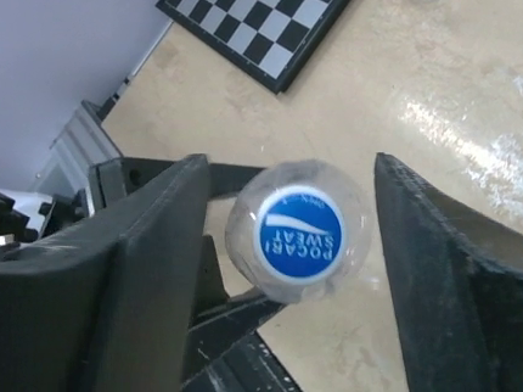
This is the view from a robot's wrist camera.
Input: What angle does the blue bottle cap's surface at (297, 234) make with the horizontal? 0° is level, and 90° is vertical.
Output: 36°
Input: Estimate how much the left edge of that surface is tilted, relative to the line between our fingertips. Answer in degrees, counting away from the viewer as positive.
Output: -3
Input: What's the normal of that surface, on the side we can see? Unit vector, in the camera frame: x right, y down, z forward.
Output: (-0.02, -0.01, -1.00)
